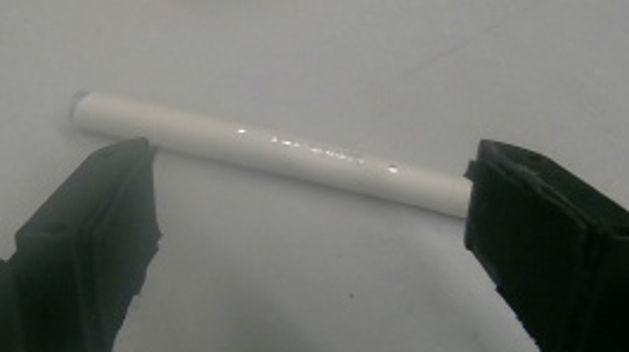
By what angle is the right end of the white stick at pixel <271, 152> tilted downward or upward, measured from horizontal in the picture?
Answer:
13 deg down
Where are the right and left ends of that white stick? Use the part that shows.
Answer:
<468, 198> and <73, 106>
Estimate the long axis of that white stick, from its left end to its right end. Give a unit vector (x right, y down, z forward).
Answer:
(0.97, 0.22, 0.14)
